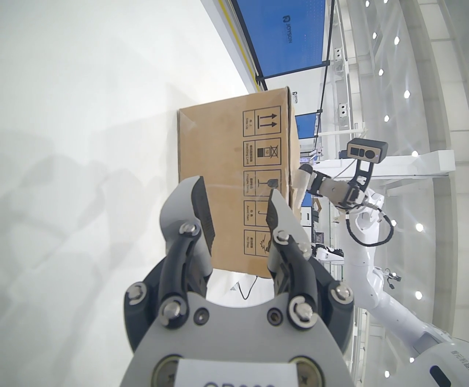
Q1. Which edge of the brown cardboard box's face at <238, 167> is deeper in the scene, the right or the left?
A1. The left edge

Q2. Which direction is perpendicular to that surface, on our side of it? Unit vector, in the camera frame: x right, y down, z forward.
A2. [-0.41, 0.05, -0.91]

